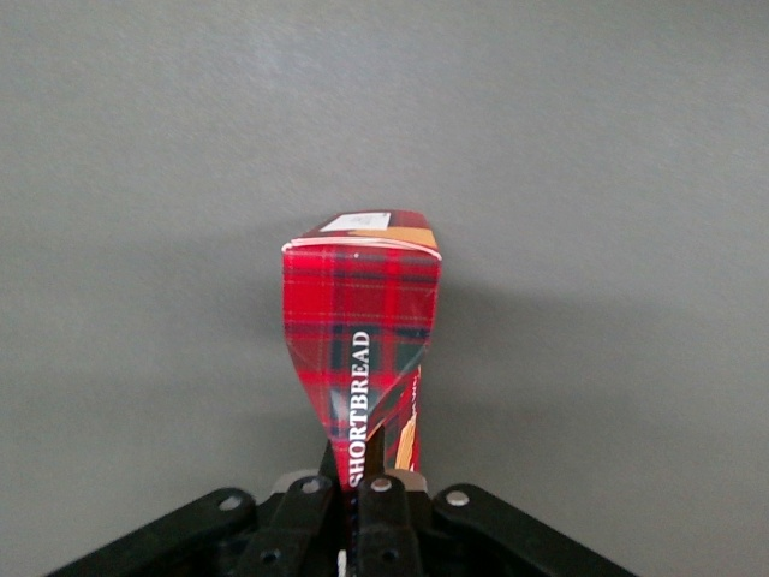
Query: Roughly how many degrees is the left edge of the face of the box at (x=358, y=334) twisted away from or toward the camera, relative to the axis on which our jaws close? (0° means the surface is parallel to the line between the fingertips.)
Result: toward by 2°
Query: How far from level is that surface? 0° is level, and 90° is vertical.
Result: 6°
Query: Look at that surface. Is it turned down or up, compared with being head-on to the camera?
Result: down
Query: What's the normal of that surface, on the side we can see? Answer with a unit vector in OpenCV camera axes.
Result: [0.03, 0.08, -1.00]
